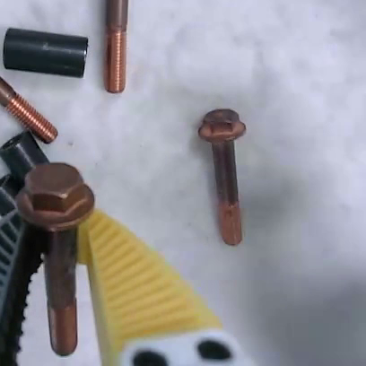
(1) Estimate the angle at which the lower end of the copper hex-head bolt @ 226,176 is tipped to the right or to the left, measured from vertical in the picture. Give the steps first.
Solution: Ends: lower 233,245; upper 218,109
Result: 6° right
